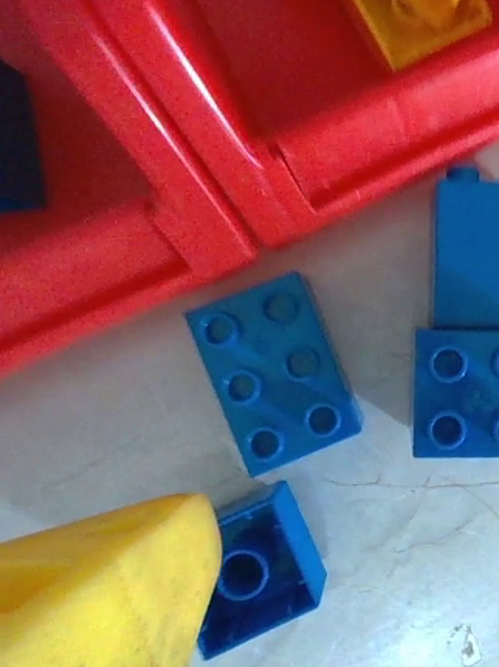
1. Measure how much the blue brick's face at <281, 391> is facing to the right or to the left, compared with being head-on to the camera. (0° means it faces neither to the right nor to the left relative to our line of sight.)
Left by 9 degrees
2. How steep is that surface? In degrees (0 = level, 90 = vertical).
2 degrees
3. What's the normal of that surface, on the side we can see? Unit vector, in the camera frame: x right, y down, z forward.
(-0.20, 0.01, -0.98)
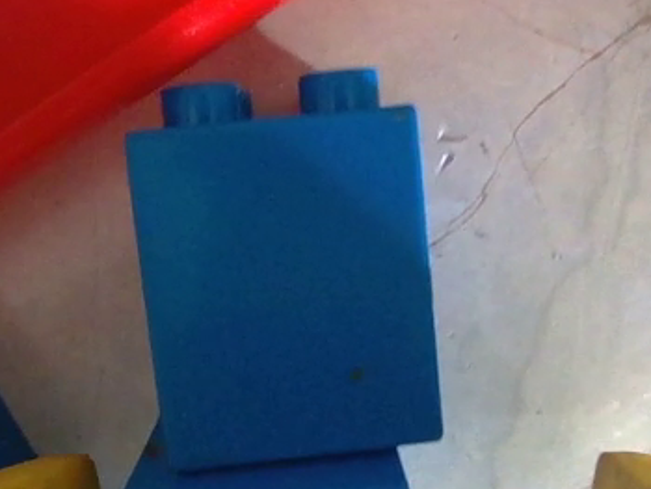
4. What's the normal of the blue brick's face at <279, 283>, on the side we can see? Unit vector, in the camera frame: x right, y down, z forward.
(0.03, 0.13, -0.99)
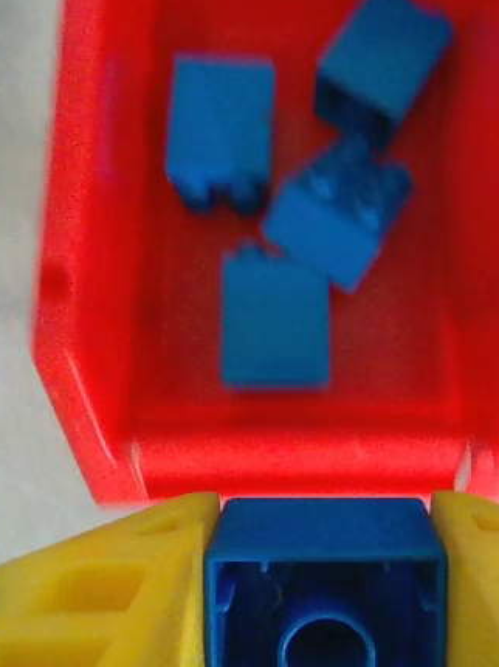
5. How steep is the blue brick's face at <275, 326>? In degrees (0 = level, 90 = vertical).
2 degrees
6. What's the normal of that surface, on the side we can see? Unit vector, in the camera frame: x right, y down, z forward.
(-0.07, -0.08, -0.99)
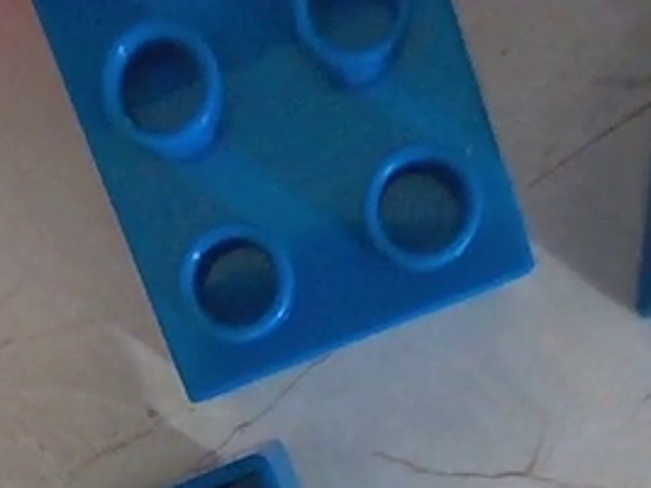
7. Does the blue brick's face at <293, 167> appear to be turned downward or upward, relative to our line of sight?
Up
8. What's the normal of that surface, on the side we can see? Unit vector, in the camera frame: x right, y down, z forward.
(-0.03, -0.11, -0.99)
